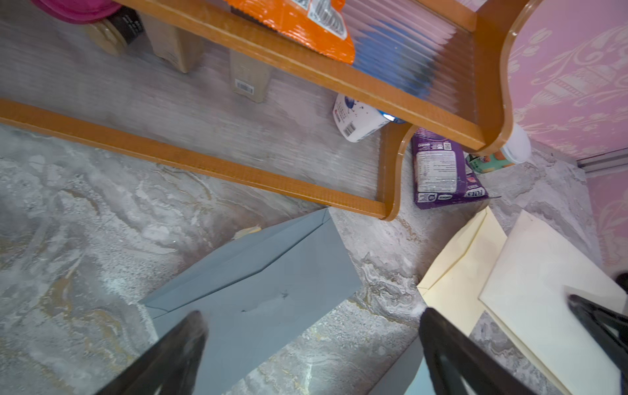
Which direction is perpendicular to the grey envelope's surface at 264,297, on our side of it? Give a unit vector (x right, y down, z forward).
[0.33, -0.21, -0.92]
